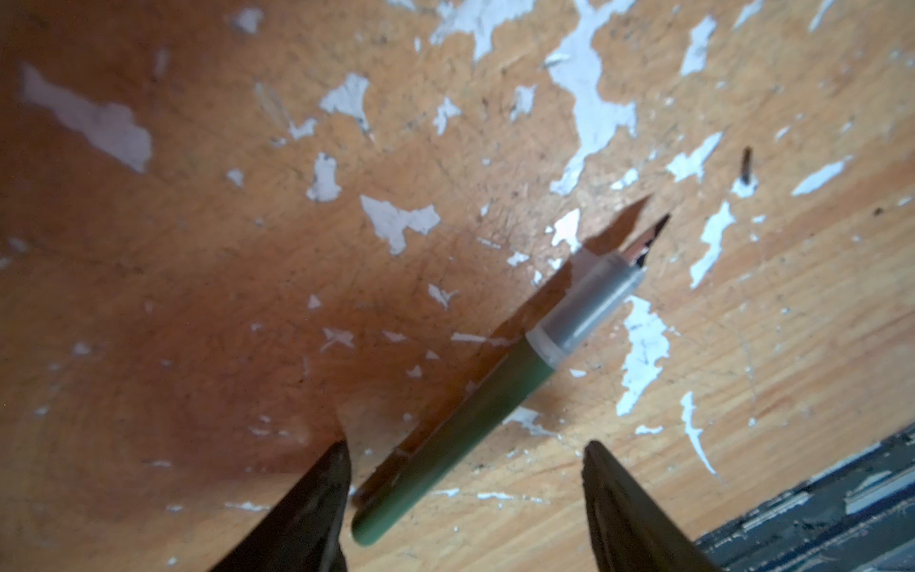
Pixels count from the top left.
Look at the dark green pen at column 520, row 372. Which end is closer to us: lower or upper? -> Upper.
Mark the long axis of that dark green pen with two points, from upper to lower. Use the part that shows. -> column 673, row 218 and column 354, row 538
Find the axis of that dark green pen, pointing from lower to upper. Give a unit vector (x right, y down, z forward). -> x=0.68, y=-0.71, z=-0.20
